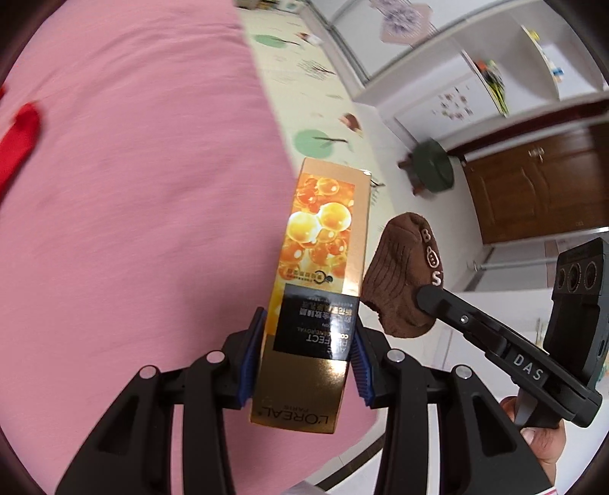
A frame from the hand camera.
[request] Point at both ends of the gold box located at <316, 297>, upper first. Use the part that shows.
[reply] <336, 161> and <292, 430>
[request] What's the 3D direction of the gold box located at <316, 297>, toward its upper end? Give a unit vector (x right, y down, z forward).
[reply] (0.17, -0.94, 0.30)
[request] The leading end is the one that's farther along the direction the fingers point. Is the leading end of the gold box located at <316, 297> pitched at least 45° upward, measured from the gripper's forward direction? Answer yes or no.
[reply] yes
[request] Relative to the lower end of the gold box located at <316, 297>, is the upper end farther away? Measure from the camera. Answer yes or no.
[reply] yes
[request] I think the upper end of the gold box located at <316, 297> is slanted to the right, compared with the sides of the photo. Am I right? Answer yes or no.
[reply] yes
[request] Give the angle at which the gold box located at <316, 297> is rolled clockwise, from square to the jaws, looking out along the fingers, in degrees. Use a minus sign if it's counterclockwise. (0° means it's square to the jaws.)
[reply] 11
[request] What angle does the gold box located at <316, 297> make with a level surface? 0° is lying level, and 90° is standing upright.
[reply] 2°
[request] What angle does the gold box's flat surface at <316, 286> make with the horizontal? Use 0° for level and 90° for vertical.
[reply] 28°
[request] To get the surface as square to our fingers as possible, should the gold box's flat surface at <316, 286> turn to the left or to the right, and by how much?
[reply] turn it 2° to the left
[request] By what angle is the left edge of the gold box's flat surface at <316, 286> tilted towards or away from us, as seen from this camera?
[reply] 5° towards us
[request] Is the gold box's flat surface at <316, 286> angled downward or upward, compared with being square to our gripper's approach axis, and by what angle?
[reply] 31° upward
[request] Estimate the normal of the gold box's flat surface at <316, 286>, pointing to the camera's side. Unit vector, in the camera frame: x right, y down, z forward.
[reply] (0.04, -0.30, -0.95)
